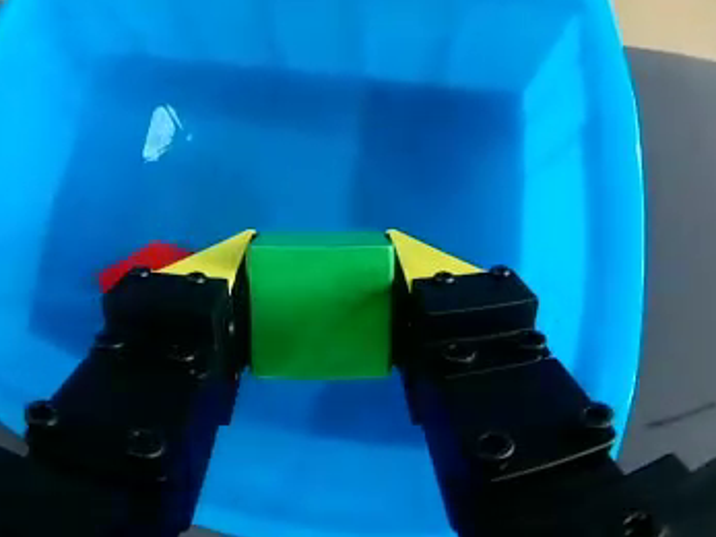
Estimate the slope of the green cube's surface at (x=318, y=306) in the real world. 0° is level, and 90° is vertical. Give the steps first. Normal (right, down, forward): [0.07, 0.12, -0.99]
Up: [-0.02, -0.05, -1.00]
Result: 11 deg
